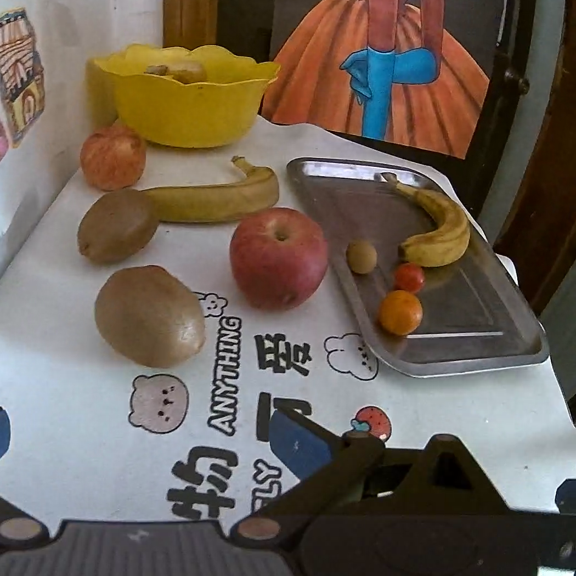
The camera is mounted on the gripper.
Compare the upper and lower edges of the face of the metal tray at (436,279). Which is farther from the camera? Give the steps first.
Normal (right, down, forward): x=0.20, y=-0.73, z=-0.65
Result: upper
